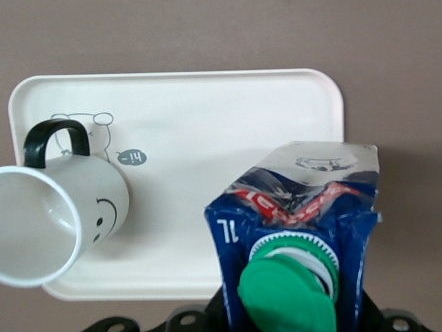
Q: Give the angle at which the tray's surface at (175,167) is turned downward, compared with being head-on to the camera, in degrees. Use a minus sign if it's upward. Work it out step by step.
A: Normal (right, down, forward): (-0.29, 0.20, -0.94)
Result: 13
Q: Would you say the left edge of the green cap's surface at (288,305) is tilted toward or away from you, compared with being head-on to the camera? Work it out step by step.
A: Normal (right, down, forward): (-0.49, 0.31, -0.81)
Result: away
